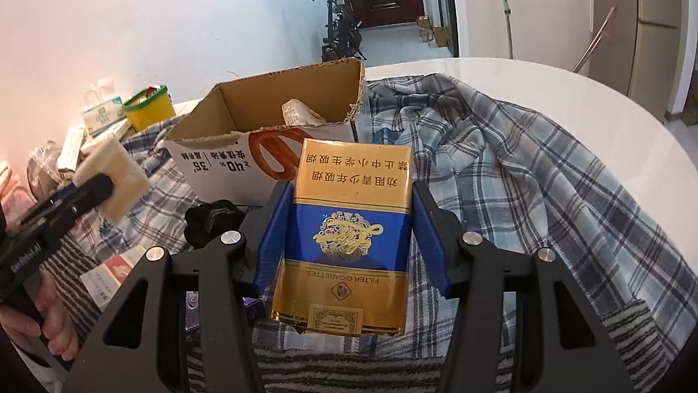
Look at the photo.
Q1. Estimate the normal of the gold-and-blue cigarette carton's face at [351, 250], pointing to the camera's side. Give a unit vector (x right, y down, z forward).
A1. (-0.04, -0.22, -0.97)

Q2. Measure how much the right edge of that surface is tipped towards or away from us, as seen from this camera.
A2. towards us by 2°

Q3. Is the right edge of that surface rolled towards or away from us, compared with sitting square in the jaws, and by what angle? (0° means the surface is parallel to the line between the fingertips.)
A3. towards us by 3°

